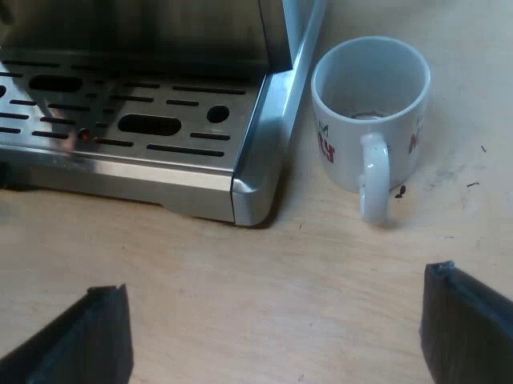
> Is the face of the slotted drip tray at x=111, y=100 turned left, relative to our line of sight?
yep
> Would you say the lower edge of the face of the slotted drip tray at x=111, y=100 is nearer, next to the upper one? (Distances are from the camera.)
yep
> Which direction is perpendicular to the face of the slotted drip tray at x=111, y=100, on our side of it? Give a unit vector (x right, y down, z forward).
[-0.18, -0.52, -0.84]
